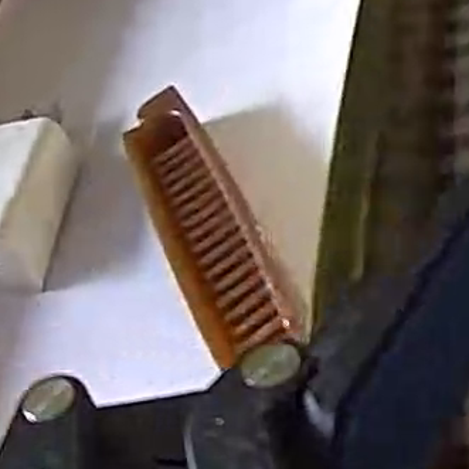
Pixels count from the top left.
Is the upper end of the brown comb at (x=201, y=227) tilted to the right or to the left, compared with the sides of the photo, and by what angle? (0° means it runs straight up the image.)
24 deg to the left
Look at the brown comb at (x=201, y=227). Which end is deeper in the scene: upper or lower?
The upper end
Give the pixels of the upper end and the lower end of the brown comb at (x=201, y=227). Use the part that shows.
(x=148, y=96) and (x=265, y=354)
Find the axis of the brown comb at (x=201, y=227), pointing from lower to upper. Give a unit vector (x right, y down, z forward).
(-0.30, -0.59, 0.75)
